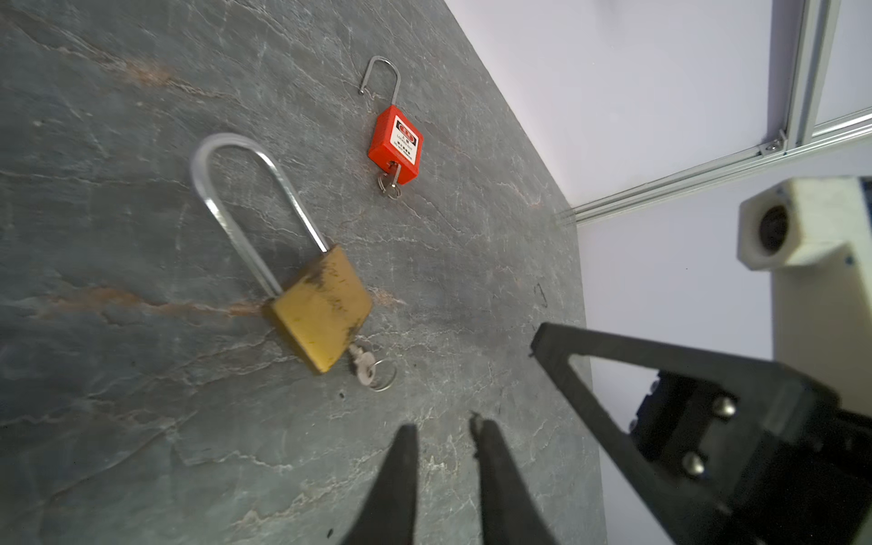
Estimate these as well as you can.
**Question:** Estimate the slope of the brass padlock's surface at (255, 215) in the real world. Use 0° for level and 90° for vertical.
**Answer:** 0 degrees

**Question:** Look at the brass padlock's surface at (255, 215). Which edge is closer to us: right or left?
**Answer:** the left edge

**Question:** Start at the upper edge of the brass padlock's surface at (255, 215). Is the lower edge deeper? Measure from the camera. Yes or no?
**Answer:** no

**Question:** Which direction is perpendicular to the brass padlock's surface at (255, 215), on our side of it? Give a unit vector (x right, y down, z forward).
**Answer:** [0.75, -0.20, -0.62]

